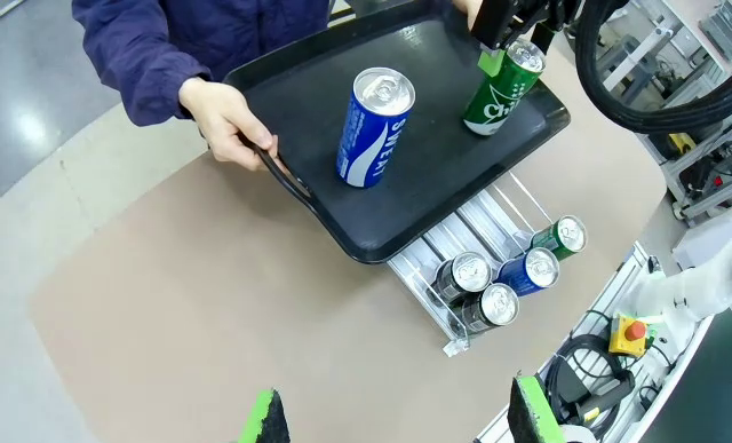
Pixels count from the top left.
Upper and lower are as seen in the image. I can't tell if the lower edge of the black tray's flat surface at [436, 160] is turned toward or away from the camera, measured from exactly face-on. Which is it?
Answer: toward
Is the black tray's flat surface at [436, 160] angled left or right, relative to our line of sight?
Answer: right
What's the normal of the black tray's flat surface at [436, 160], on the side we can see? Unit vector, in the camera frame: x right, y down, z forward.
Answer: [0.18, -0.34, -0.92]
